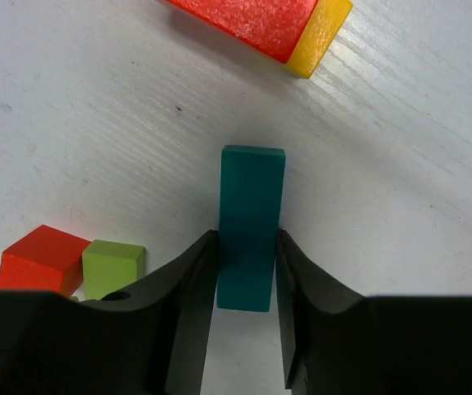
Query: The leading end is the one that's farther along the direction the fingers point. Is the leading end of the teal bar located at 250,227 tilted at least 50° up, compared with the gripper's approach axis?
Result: Yes.
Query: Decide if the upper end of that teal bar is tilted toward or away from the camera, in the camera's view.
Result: Toward.
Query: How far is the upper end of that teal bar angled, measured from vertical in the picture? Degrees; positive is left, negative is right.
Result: -7
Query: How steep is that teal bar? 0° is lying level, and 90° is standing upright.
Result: 1°.
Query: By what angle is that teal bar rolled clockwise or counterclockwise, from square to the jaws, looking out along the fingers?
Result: Clockwise by 7°.
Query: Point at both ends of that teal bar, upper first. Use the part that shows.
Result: 259,147 and 240,310
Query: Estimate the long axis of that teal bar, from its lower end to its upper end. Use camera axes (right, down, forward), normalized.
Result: x=0.09, y=-0.94, z=-0.34
